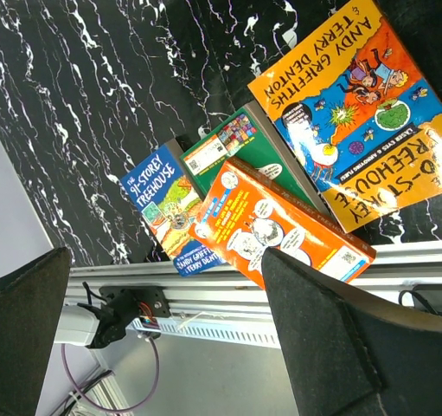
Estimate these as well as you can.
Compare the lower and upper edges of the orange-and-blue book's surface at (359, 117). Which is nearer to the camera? The upper edge
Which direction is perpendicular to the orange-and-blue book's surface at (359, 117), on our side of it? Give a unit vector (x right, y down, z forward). [-0.42, 0.38, -0.82]
